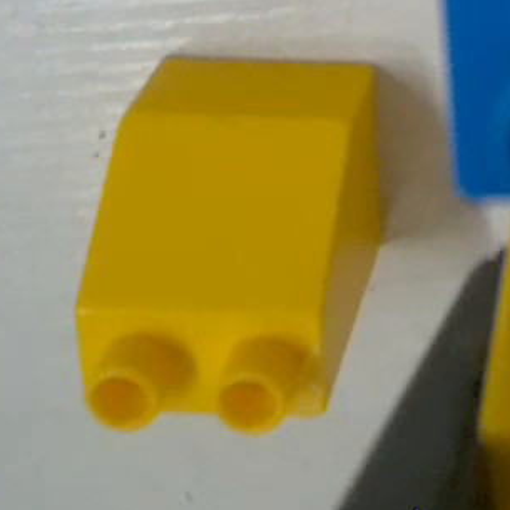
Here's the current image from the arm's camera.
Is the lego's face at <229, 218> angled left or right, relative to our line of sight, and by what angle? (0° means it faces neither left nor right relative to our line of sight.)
Left by 15 degrees
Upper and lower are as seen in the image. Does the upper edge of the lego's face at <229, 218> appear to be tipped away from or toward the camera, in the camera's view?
Away
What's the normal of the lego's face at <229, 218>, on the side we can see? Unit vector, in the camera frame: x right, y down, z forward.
x=-0.24, y=-0.19, z=-0.95
